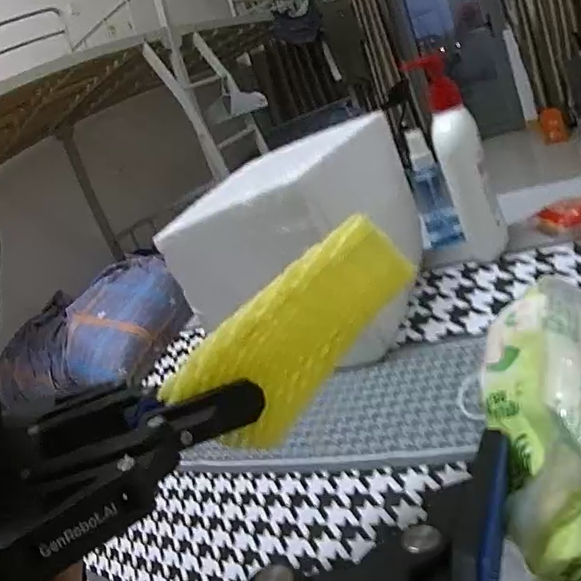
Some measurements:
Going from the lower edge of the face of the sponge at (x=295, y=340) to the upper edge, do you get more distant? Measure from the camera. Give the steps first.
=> Normal (right, down, forward): (0.15, 0.46, -0.88)
Result: no
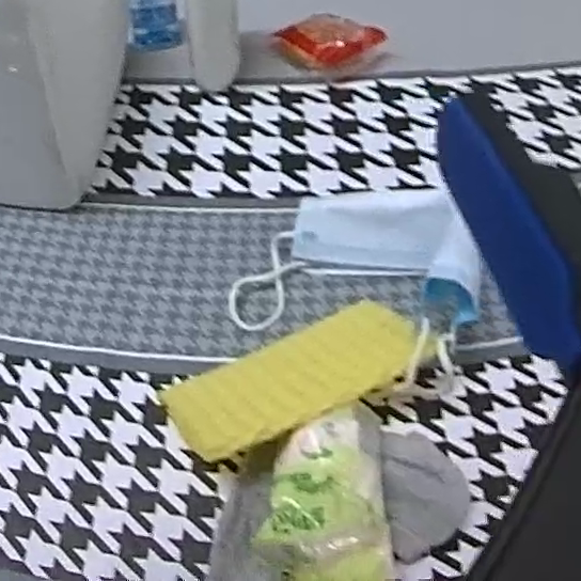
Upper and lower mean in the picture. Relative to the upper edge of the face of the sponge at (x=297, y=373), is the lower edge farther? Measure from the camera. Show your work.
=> Normal (right, down, forward): (-0.34, -0.85, -0.40)
Result: no
